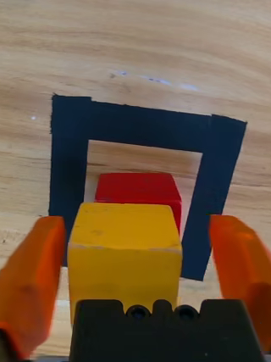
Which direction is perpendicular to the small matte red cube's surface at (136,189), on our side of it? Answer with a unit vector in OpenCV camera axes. x=0.00, y=-0.94, z=-0.33
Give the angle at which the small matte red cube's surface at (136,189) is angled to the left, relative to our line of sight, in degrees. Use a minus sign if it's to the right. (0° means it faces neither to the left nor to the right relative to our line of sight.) 1
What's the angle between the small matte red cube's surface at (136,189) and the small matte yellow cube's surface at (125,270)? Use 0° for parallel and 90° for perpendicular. 88°
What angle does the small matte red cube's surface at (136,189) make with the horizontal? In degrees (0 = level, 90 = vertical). 90°
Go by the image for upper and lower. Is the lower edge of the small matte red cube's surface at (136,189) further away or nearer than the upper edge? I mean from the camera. Nearer
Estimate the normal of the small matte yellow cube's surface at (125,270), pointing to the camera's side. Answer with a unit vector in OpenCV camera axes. x=0.02, y=0.30, z=-0.95
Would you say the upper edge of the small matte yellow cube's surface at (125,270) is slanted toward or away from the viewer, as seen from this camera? Toward
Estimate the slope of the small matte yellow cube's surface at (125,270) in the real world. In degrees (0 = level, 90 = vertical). 2°
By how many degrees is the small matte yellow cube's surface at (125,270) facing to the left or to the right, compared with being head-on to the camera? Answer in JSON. {"direction": "none", "degrees": 0}
